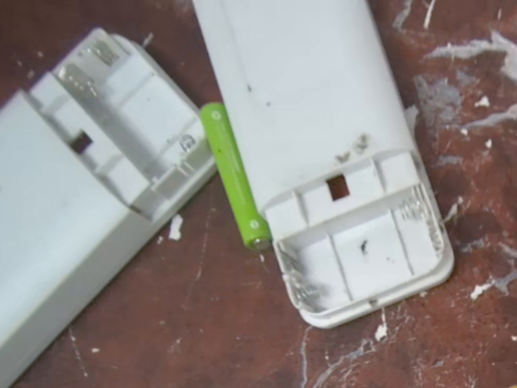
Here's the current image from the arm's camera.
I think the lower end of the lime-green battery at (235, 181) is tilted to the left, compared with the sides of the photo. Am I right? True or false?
False
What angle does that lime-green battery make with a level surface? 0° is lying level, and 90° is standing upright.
4°
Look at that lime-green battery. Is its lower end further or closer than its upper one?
Closer
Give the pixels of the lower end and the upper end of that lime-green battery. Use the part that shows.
(258, 250) and (209, 103)
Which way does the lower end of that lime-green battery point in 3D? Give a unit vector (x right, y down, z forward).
(0.21, 0.85, -0.47)
